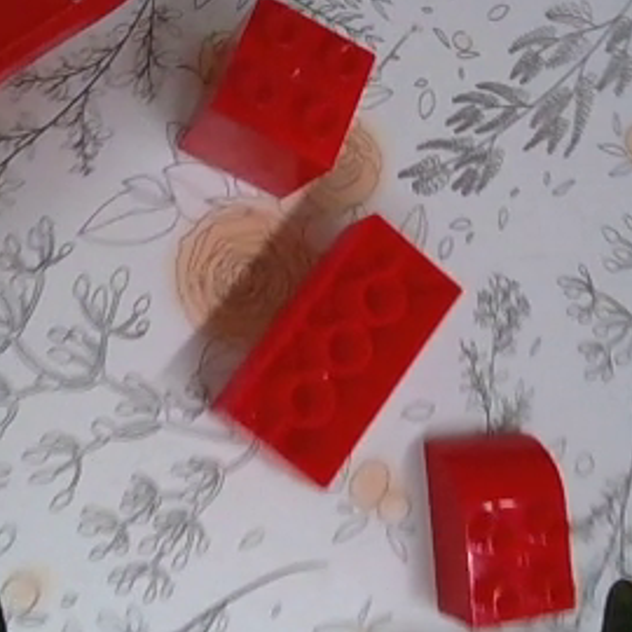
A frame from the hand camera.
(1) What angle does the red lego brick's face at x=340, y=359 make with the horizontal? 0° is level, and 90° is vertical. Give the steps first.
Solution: Normal (right, down, forward): [0.31, -0.11, -0.95]
Up: [0.34, -0.07, -0.94]
Result: 3°
